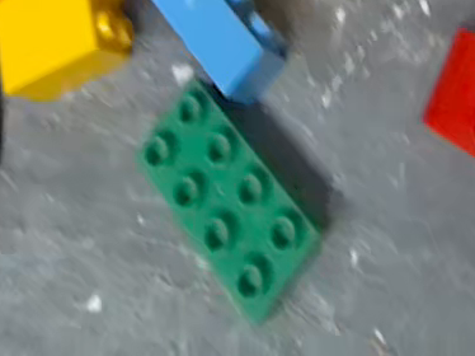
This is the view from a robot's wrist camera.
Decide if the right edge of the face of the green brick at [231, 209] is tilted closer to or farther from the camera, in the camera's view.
closer
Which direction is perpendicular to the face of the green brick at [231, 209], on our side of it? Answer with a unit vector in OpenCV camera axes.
x=-0.30, y=-0.06, z=-0.95
